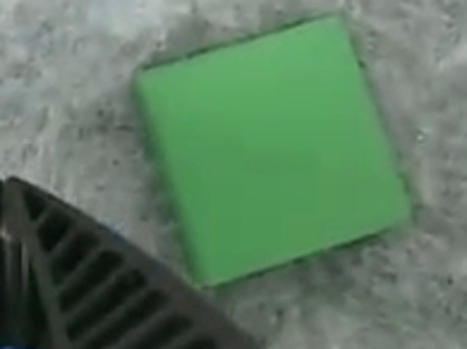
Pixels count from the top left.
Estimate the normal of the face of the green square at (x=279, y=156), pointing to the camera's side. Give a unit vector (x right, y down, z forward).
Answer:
(0.20, -0.05, -0.98)
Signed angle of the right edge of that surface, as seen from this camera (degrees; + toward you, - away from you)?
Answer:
-14
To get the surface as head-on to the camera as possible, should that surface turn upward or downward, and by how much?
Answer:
turn it downward by 4°
